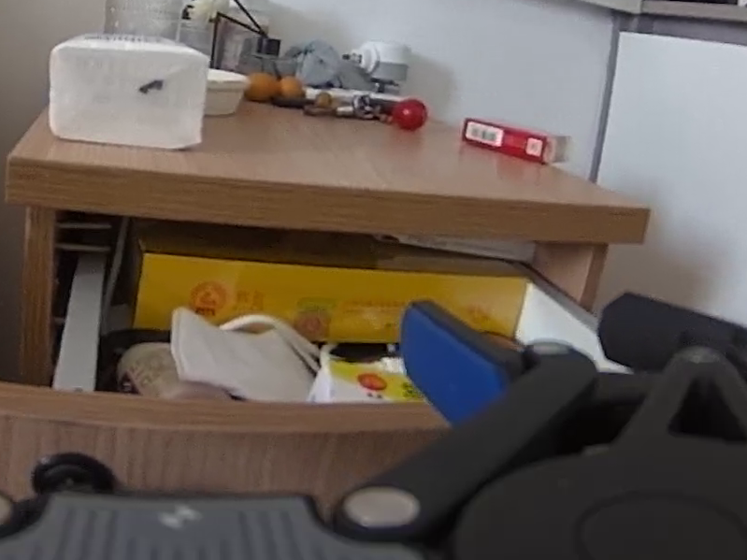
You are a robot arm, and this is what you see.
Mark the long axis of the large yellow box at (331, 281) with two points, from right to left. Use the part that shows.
(527, 293) and (134, 262)
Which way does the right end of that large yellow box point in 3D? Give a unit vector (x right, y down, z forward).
[0.89, 0.08, 0.45]
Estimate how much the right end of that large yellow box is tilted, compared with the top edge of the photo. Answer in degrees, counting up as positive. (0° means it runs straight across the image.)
-5
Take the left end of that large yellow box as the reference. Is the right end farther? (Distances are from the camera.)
Yes
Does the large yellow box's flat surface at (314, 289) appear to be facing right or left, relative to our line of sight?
Right
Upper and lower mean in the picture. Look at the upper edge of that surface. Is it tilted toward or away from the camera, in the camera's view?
Toward
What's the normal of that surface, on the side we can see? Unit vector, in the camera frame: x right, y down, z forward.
[0.43, 0.34, -0.84]
